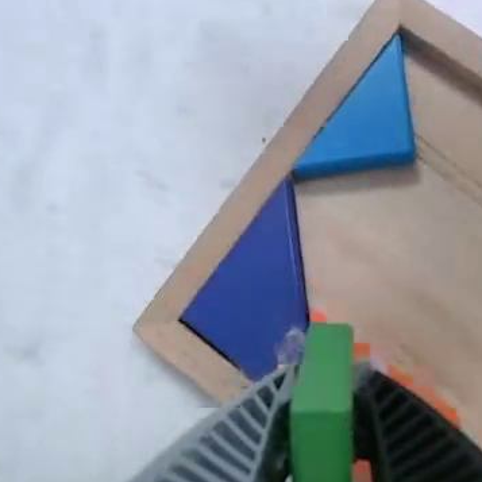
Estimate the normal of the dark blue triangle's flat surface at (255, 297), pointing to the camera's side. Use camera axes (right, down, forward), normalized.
x=-0.24, y=-0.18, z=-0.95
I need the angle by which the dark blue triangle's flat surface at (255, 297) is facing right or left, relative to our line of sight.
left by 13°
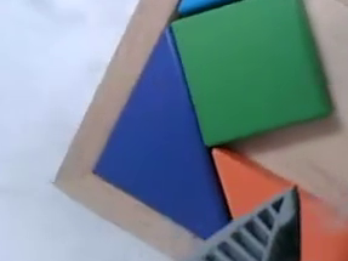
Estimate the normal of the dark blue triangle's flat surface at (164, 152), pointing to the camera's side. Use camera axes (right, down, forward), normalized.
x=-0.56, y=0.15, z=-0.81
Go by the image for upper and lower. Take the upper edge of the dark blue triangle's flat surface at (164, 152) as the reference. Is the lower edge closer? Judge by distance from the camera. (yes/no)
no
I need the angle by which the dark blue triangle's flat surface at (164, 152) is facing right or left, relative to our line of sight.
left by 36°
